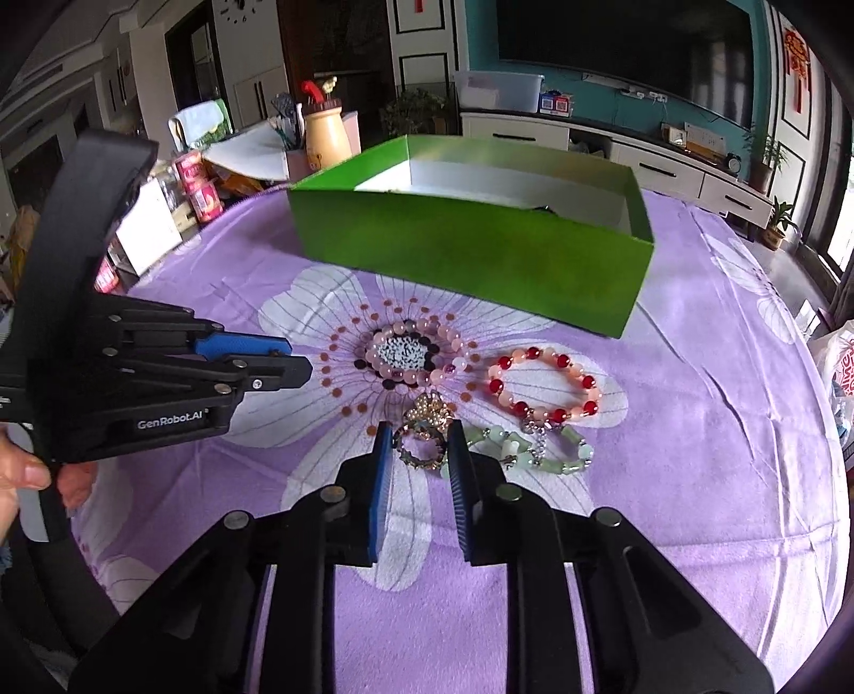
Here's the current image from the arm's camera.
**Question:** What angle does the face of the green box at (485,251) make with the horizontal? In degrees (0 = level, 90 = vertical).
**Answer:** 89°

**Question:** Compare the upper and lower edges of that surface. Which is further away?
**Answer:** lower

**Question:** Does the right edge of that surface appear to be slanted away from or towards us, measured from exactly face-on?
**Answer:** towards

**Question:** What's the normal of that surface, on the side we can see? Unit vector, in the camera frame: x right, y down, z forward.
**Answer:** x=-0.45, y=0.68, z=-0.57

